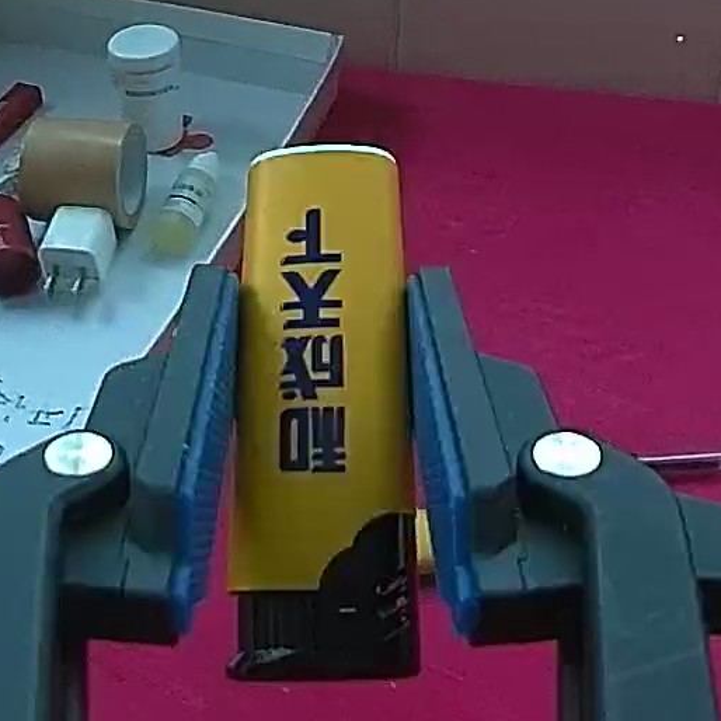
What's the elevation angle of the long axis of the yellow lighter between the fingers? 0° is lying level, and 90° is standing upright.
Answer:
22°.
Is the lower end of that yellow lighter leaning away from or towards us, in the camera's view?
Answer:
Towards.
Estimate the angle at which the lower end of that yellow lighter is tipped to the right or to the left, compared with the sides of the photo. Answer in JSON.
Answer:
{"direction": "right", "degrees": 1}
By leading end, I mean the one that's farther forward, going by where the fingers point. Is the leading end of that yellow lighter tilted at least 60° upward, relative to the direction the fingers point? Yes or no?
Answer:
No.
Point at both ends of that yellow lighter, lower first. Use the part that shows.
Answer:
(x=330, y=681) and (x=323, y=146)
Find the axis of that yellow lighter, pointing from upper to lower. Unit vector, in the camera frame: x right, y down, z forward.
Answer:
x=0.03, y=0.96, z=-0.29
